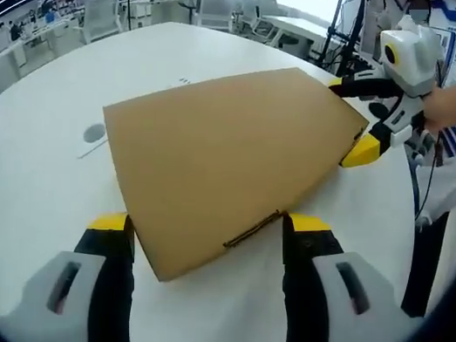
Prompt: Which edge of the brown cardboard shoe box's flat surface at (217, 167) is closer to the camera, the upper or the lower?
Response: lower

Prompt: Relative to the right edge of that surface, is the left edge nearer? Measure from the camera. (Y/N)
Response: Y

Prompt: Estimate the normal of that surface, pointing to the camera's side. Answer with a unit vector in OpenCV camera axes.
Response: x=0.20, y=-0.51, z=-0.84

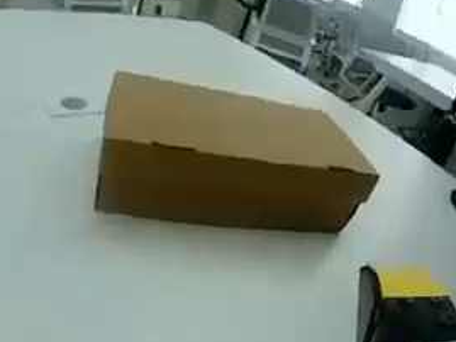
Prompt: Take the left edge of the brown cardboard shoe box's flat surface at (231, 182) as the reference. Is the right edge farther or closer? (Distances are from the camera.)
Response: farther

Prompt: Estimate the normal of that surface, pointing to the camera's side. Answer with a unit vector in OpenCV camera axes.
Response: x=0.19, y=0.62, z=-0.76

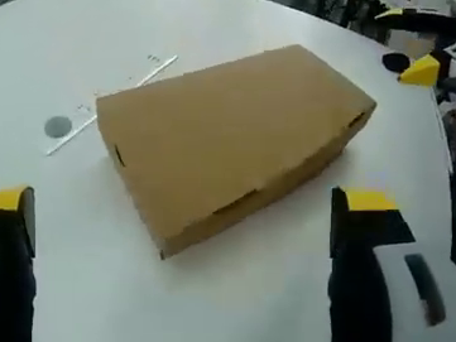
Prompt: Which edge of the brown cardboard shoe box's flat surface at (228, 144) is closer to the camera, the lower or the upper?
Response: lower

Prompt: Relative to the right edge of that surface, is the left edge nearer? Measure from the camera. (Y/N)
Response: Y

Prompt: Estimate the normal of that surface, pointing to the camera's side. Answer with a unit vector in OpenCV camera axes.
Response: x=0.19, y=-0.53, z=-0.83

